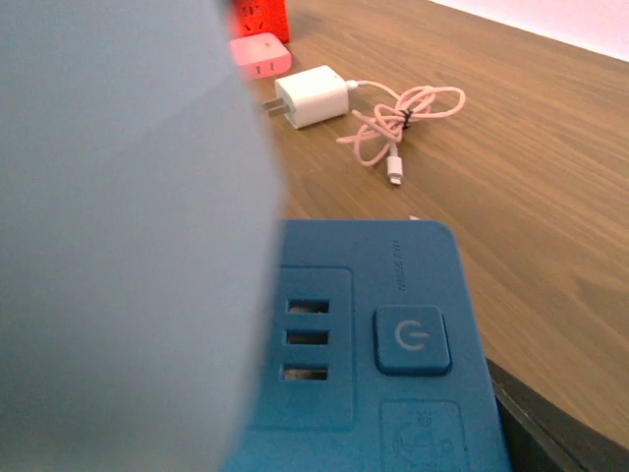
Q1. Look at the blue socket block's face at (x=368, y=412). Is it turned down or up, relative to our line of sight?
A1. Up.

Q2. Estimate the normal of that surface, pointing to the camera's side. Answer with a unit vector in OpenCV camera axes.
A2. (0.02, -0.62, -0.78)

